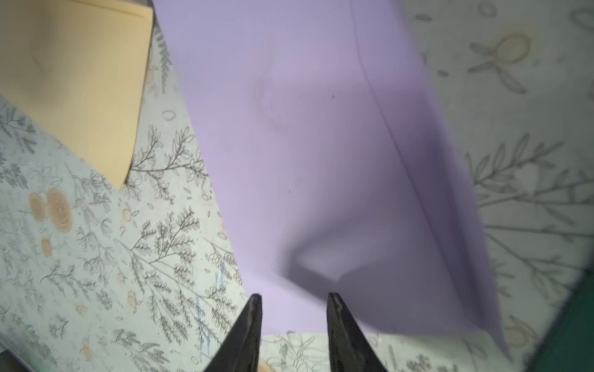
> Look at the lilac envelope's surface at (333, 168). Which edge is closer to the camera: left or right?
Right.
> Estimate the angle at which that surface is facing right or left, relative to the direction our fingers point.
22° left.
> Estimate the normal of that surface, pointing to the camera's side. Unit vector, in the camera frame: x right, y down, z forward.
[-0.35, 0.16, -0.92]
